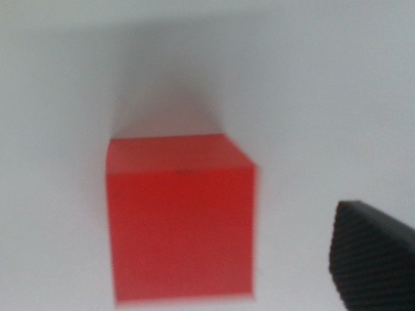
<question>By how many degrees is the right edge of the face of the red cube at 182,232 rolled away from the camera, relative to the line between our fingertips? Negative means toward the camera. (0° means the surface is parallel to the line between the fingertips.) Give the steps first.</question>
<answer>Normal (right, down, forward): [0.18, 0.26, -0.95]
Line between the fingertips: [0.99, -0.05, 0.13]
Result: 2</answer>
